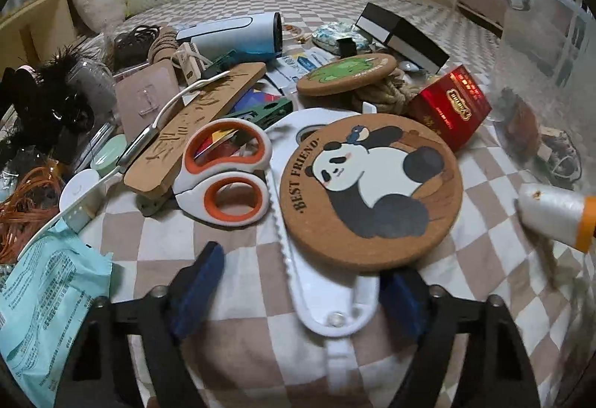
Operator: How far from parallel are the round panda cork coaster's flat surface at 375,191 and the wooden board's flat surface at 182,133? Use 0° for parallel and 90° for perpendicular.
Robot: 10°.
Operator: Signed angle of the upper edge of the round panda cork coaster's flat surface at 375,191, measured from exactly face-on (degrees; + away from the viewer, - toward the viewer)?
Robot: 33
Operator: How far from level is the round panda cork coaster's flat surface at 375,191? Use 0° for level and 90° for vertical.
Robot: 16°.
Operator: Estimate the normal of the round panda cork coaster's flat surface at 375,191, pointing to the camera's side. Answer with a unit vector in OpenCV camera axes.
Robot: x=-0.25, y=-0.51, z=-0.82
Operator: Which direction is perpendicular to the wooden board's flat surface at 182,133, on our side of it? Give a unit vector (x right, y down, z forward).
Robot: x=-0.09, y=-0.53, z=-0.84
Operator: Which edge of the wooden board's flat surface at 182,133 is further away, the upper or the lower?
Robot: Upper.
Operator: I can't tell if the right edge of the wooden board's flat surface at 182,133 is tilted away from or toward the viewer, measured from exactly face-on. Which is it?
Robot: Toward.
